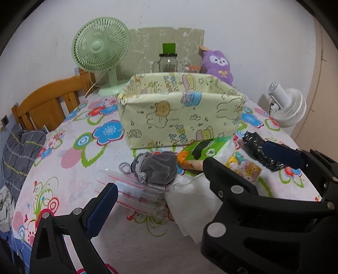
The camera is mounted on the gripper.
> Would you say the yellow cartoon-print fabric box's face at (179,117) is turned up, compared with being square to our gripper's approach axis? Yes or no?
no
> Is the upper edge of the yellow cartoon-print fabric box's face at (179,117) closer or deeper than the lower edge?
closer
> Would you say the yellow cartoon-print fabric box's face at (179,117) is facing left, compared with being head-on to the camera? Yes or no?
no
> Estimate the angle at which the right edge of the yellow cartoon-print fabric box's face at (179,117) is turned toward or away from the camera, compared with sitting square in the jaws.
away from the camera by 7 deg
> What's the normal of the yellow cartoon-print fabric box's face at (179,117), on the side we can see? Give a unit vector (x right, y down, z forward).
x=0.12, y=0.64, z=-0.76
